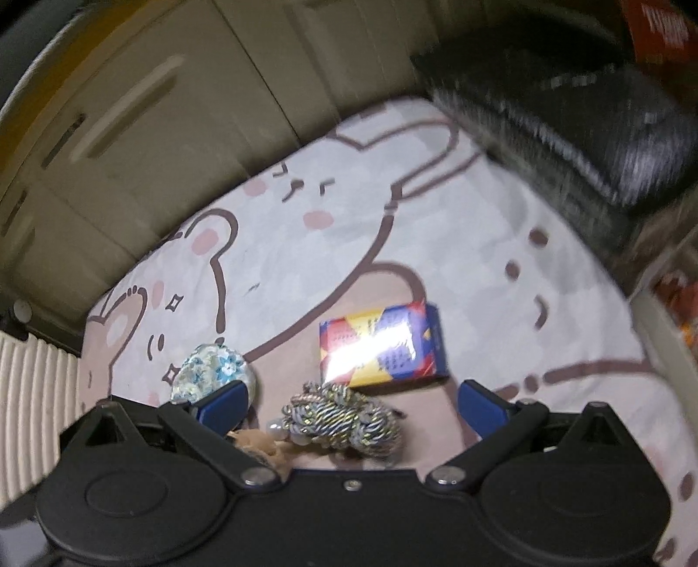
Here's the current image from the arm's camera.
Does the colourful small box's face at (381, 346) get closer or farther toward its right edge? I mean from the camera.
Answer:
Closer
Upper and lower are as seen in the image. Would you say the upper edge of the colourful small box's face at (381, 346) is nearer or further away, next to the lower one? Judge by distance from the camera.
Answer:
Further away
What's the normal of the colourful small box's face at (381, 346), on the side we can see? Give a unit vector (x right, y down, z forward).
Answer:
(-0.34, -0.48, -0.81)
